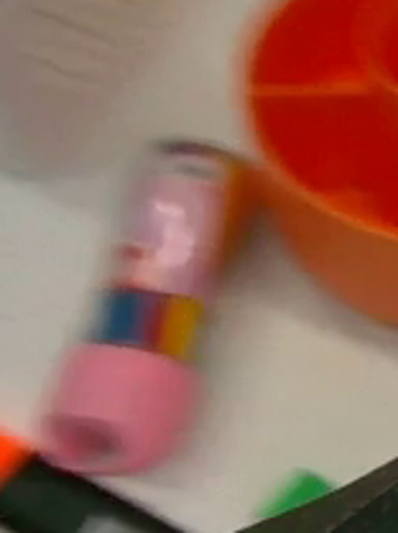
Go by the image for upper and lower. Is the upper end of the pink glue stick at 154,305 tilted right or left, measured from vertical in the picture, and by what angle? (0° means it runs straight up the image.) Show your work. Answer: Ends: upper 205,144; lower 100,475
Result: Right by 18 degrees
